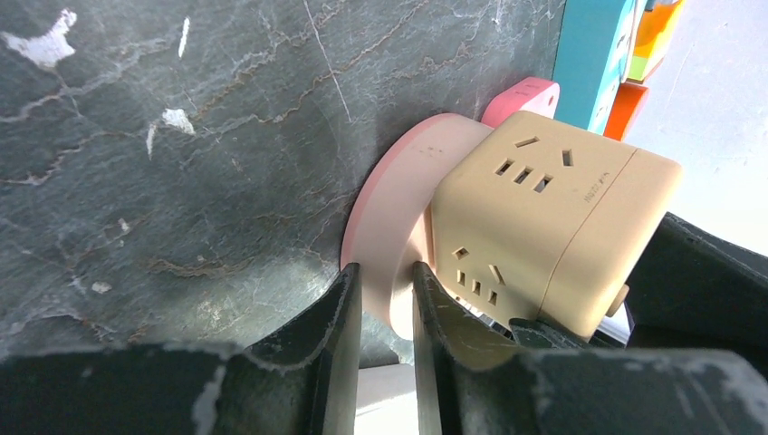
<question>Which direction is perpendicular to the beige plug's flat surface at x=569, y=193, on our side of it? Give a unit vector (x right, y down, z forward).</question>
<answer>[-0.21, -0.59, -0.78]</answer>
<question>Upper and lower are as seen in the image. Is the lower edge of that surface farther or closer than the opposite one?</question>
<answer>closer</answer>
